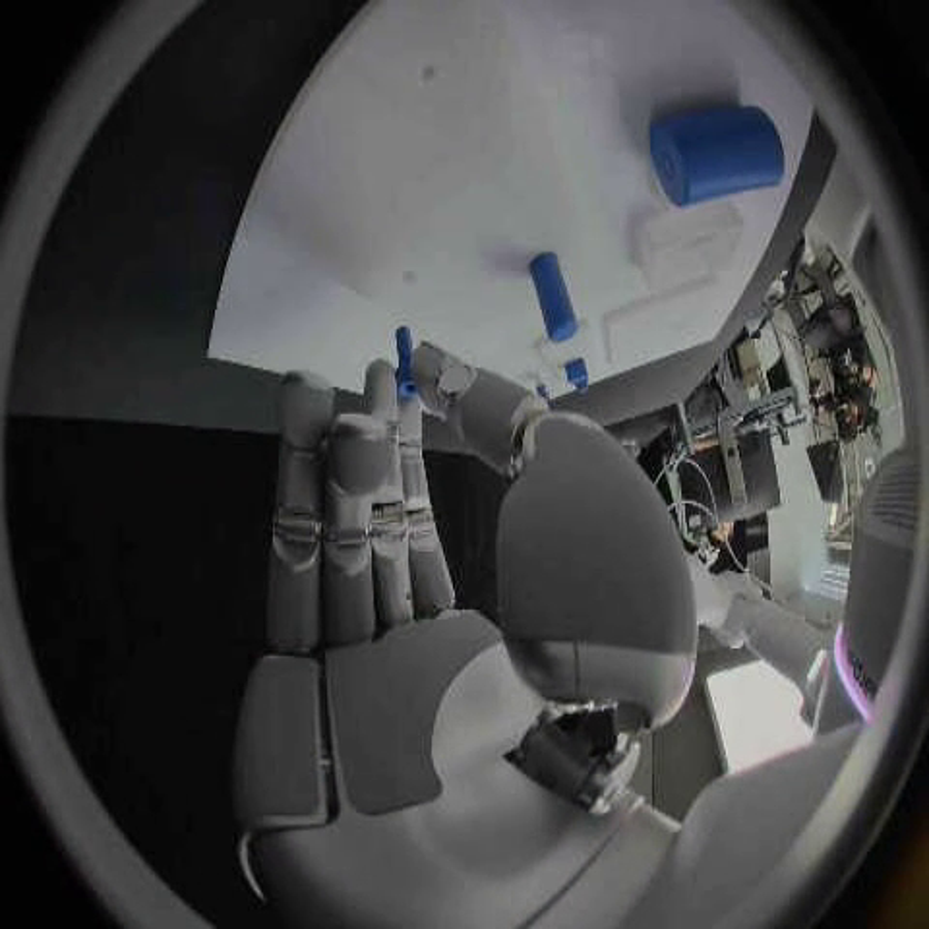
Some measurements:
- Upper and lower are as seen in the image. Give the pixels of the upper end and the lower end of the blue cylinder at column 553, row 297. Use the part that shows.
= column 540, row 255 and column 565, row 339
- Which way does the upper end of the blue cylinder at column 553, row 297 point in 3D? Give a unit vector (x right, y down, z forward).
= (-0.16, -0.97, 0.16)
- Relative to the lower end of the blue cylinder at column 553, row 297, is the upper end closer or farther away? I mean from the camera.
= Farther away.
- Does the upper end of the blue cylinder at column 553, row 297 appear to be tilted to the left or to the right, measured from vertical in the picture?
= Left.
